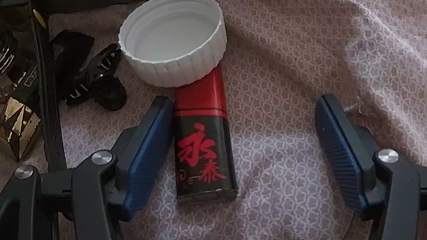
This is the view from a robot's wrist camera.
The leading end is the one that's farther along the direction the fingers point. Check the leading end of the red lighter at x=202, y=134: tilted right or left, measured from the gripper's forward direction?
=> left
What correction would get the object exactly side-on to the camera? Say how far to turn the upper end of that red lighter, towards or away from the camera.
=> turn it towards the camera by 23°
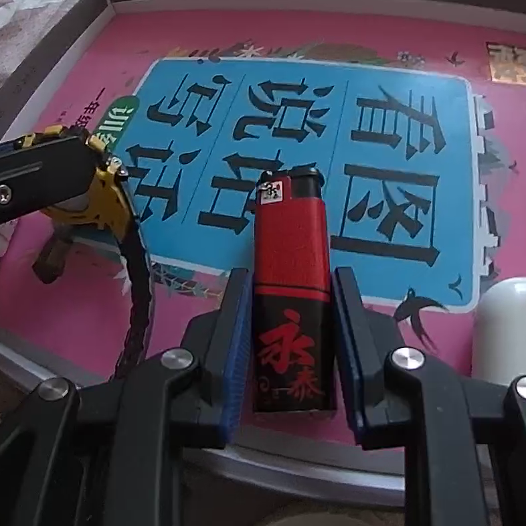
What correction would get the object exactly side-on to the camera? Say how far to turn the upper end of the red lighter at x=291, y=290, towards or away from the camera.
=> turn it towards the camera by 23°
